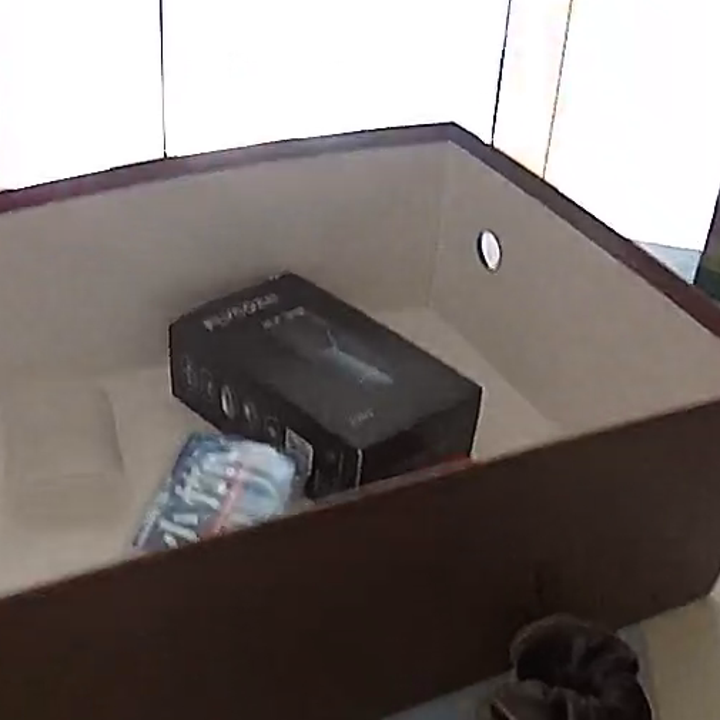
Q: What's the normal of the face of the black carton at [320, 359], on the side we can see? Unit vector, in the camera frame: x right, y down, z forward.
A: x=0.10, y=-0.82, z=-0.56
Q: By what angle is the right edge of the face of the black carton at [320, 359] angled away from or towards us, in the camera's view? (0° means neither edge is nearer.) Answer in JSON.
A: {"direction": "away", "degrees": 8}
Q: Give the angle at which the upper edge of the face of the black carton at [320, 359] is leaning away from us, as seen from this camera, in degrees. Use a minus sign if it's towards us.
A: 55
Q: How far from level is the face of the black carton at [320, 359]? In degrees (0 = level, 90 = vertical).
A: 1 degree.
